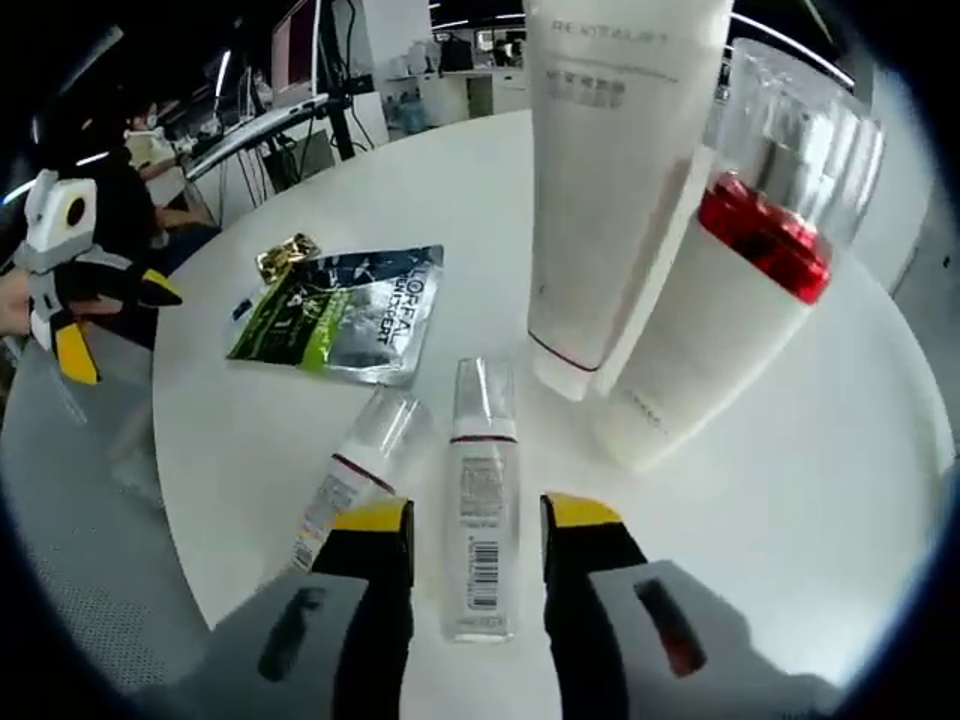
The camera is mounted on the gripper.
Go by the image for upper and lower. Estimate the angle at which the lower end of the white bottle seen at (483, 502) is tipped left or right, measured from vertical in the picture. 0 degrees.
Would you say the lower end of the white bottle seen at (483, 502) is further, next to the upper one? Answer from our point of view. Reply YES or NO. NO
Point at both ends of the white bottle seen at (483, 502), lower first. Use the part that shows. (481, 641) and (483, 359)
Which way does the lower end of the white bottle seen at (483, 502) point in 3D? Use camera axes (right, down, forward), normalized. (-0.01, 0.81, -0.59)
